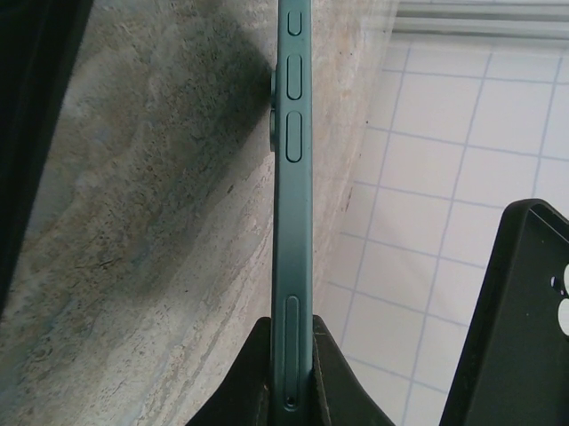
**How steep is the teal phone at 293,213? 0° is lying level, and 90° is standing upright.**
16°.

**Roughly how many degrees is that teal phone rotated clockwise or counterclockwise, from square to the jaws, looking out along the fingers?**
Clockwise by 2°.

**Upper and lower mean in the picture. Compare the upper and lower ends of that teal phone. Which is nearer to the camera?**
Lower.

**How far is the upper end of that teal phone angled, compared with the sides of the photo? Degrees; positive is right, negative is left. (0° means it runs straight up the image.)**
0

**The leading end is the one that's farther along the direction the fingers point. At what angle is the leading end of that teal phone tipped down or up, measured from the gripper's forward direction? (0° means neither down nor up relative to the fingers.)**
Up by 49°.

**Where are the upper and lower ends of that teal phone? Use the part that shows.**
294,0 and 291,425

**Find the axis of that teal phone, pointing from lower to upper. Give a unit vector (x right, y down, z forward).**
x=0.01, y=-0.97, z=0.23

